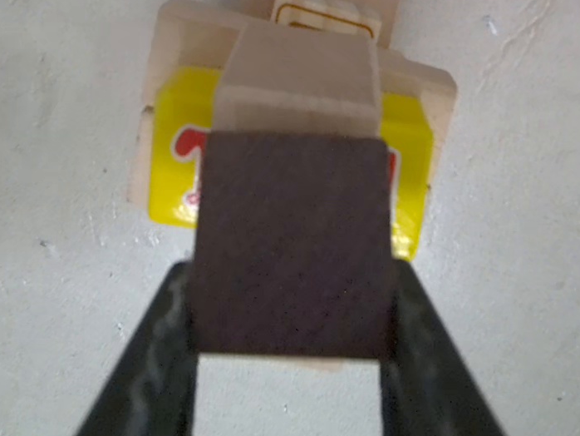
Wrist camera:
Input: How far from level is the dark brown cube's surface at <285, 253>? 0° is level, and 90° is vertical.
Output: 32 degrees
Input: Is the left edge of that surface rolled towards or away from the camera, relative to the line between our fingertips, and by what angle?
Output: 1 degree away
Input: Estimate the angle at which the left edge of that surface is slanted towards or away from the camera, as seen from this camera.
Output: 1 degree away
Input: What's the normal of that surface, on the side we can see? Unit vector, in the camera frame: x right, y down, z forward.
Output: x=-0.01, y=-0.01, z=-1.00
